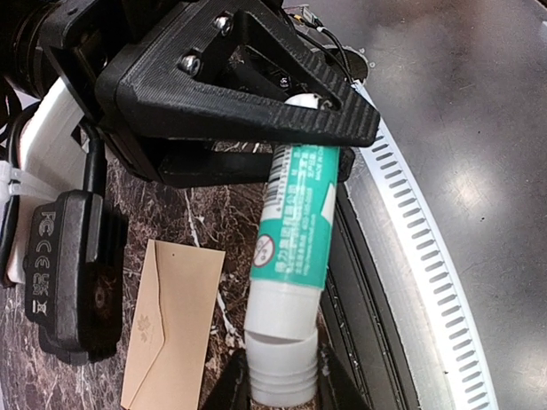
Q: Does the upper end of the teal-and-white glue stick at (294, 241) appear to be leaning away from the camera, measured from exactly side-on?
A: yep
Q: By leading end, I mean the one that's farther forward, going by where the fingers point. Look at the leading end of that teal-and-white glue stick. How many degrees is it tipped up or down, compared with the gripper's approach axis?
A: 48 degrees up
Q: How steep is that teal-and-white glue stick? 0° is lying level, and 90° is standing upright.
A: 1 degree
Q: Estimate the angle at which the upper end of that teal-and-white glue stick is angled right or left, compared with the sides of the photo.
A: 9 degrees right
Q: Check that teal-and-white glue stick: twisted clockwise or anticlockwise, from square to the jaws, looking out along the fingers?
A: clockwise
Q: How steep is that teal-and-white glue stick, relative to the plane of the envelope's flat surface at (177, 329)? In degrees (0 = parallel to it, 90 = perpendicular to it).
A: 1 degree
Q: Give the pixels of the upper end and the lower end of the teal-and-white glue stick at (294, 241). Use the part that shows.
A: (308, 143) and (277, 338)
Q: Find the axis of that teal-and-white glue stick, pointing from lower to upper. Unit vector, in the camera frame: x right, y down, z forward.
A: (0.17, -0.95, 0.27)
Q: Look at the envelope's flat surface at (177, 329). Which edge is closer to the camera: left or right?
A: the right edge
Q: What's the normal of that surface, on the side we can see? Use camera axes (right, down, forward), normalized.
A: (-0.31, -0.33, -0.89)
